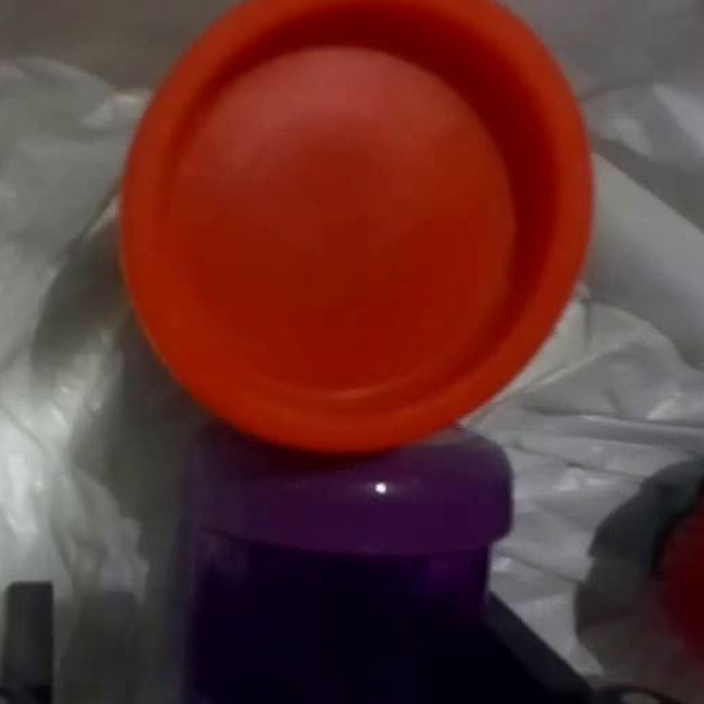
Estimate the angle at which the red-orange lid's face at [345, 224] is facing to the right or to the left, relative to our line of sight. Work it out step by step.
Normal (right, down, forward): (0.20, 0.09, -0.98)
Result: 11° right
